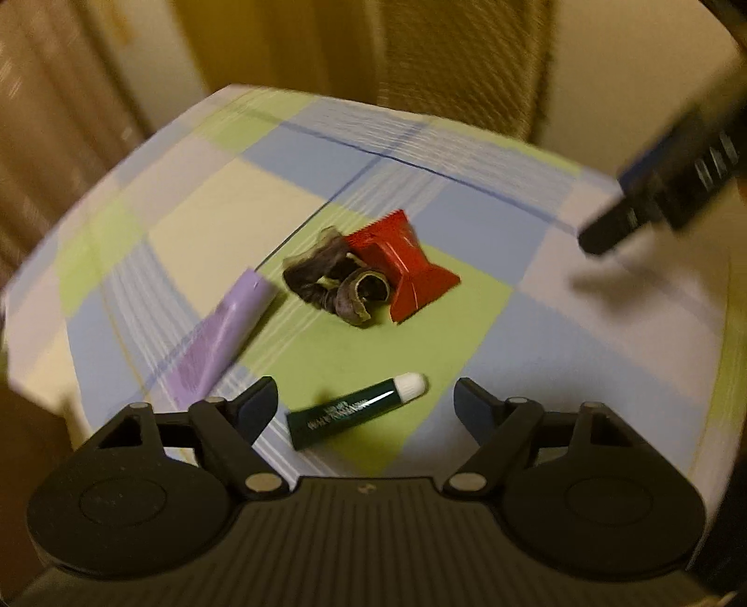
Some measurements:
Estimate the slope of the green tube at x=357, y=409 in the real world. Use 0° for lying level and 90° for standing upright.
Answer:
6°.
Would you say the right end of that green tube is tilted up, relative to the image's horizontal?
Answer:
Yes.
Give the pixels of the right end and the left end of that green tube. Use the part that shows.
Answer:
x=426, y=377 and x=288, y=437
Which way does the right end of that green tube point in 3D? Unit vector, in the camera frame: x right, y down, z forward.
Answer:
x=0.90, y=-0.43, z=-0.02
